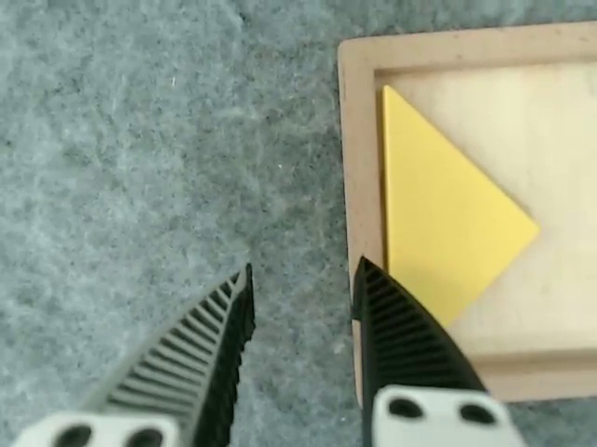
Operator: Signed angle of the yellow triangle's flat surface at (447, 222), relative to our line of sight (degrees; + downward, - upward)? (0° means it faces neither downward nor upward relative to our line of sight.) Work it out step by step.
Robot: Normal (right, down, forward): (-0.01, 0.11, -0.99)
Result: 6
